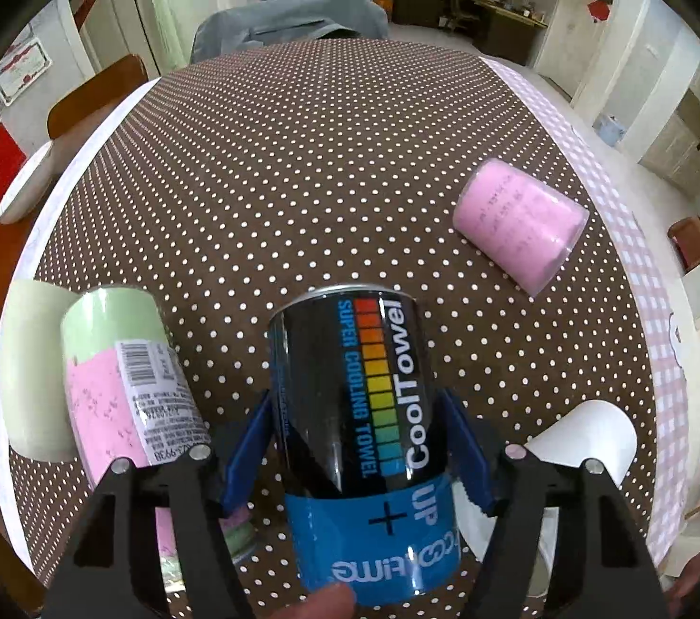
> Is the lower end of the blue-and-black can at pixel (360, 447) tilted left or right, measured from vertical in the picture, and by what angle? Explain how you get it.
Ends: lower (384, 604); upper (338, 285)
Result: Right by 8 deg.
